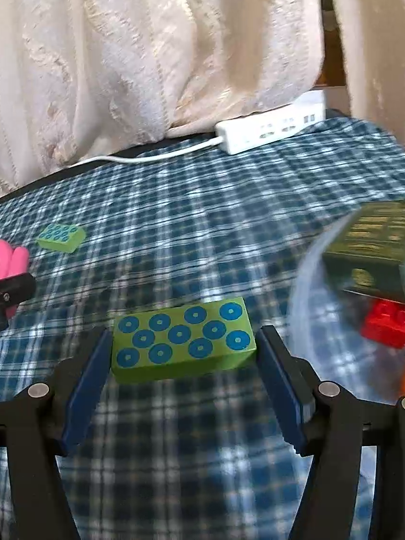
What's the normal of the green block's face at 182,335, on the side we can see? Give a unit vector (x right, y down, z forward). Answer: (-0.04, -0.64, -0.77)
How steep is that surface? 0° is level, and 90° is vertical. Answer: 10°.
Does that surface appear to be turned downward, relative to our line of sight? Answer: Nope.
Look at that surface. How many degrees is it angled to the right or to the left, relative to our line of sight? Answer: 6° to the left.
